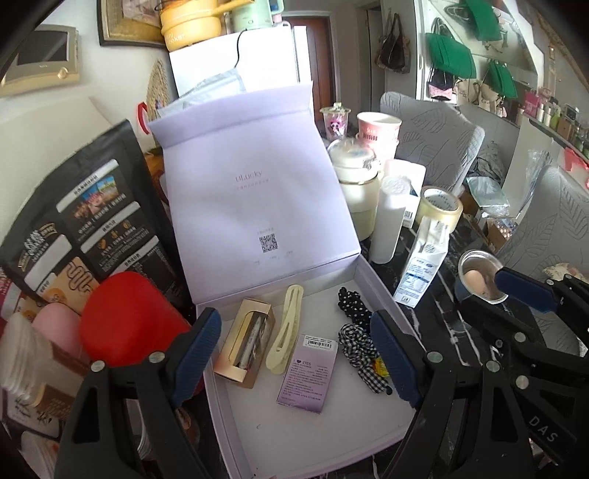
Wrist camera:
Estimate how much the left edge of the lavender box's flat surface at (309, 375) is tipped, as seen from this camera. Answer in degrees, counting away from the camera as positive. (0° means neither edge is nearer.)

2

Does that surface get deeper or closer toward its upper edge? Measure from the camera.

deeper

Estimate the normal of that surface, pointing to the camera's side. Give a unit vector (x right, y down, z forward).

(-0.09, -0.71, -0.70)

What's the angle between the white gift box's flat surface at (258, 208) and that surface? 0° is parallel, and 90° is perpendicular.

40 deg

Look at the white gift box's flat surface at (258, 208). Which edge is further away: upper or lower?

upper

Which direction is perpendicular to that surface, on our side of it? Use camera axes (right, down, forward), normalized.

(0.13, -0.12, -0.98)

